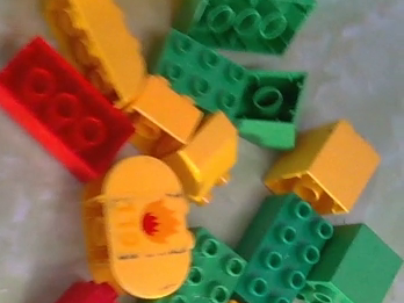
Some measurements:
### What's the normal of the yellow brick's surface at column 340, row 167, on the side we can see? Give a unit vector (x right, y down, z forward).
[0.56, -0.23, -0.79]

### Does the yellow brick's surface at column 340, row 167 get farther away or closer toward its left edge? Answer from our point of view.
closer

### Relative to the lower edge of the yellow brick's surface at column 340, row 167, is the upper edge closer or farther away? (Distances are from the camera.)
farther away

